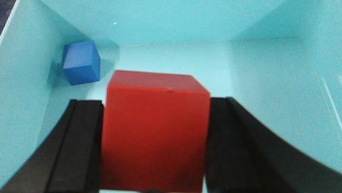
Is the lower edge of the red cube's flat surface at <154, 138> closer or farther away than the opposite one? Farther away
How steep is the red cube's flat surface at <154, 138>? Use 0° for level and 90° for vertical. 53°
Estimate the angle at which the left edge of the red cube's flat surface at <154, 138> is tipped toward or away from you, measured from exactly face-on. Toward me by 4°
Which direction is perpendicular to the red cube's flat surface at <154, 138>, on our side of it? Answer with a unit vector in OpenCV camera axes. x=0.11, y=0.40, z=-0.91
